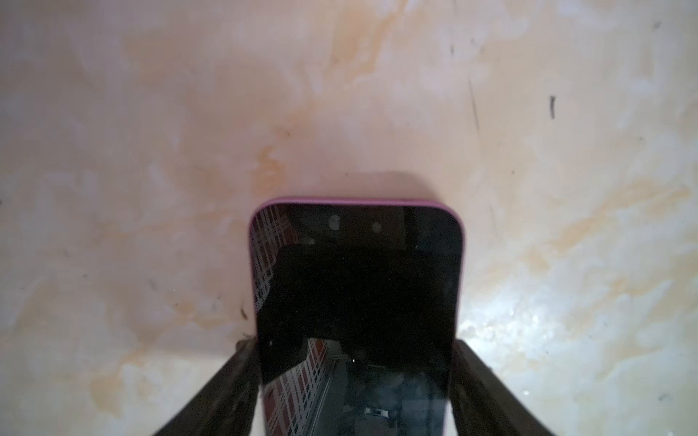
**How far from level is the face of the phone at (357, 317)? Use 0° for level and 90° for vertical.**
5°

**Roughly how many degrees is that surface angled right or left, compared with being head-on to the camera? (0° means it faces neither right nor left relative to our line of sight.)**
2° left

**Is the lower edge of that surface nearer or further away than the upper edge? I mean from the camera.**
further away

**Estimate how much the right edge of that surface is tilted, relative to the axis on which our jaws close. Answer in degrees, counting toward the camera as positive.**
3

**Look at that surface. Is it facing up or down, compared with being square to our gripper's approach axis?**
up

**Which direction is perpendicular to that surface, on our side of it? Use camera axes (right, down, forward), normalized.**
x=-0.07, y=0.17, z=-0.98

